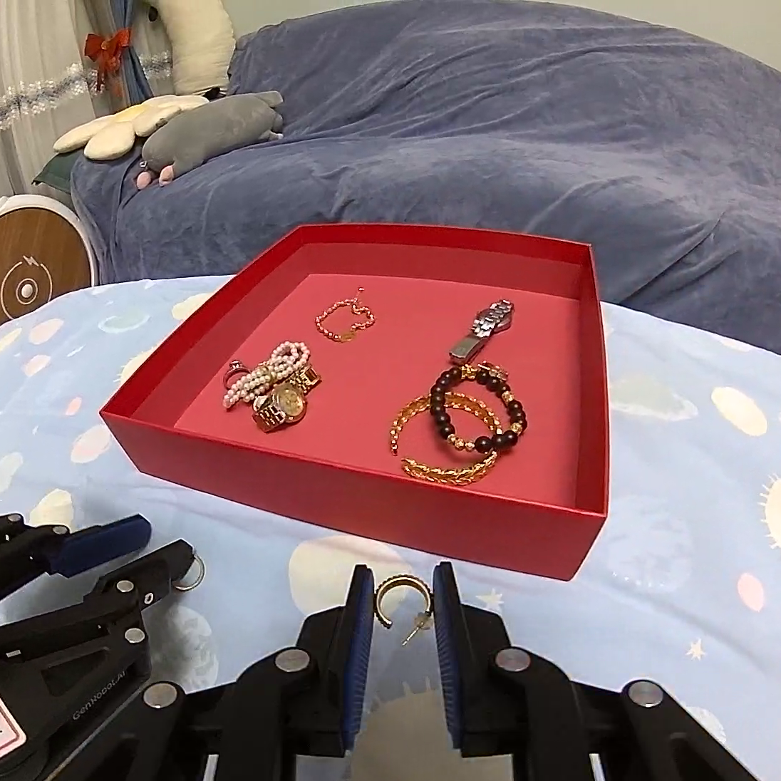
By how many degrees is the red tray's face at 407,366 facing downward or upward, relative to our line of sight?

Upward by 52°

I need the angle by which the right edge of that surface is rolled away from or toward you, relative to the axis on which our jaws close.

Toward me by 5°

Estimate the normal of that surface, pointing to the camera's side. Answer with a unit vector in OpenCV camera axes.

(-0.09, -0.75, -0.65)

